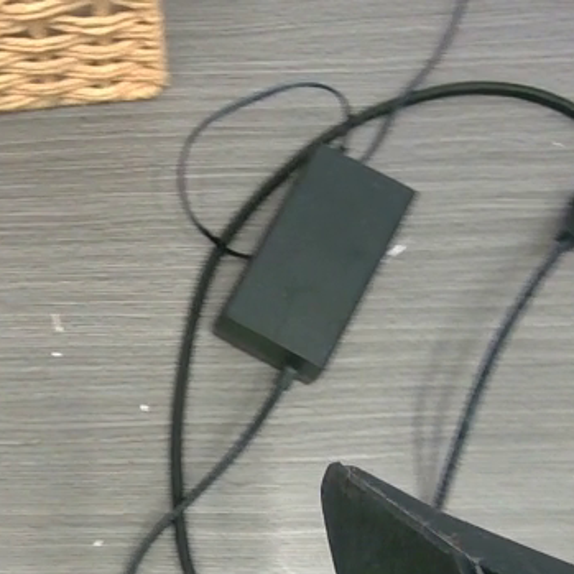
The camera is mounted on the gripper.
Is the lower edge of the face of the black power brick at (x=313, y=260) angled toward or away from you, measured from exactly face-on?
Toward.
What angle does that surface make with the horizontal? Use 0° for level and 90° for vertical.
3 deg.
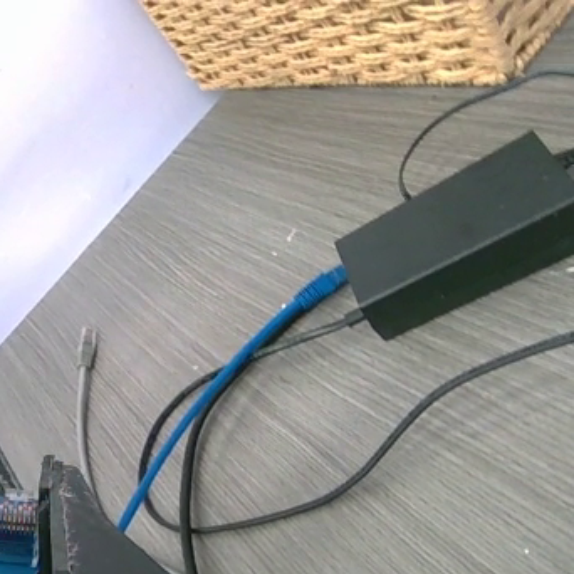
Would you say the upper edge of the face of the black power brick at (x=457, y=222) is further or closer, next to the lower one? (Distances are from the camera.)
Further.
